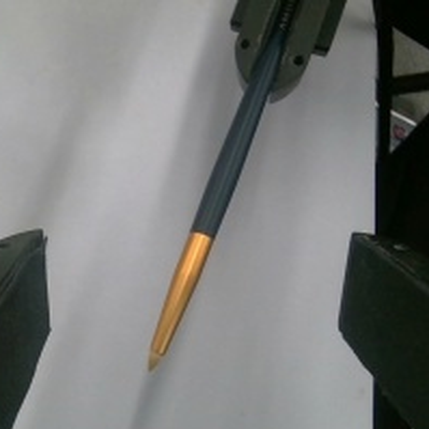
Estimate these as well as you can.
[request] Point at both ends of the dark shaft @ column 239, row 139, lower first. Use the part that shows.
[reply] column 202, row 235 and column 282, row 30
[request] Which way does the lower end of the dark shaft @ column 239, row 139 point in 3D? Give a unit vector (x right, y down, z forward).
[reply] x=-0.34, y=0.89, z=-0.29
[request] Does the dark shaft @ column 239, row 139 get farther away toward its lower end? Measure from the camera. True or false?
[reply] false
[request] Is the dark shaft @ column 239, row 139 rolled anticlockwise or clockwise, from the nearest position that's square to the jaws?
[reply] clockwise
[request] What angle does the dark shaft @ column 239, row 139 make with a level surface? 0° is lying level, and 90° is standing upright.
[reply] 17°
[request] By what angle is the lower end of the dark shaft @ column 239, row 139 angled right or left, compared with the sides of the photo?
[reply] left by 21°
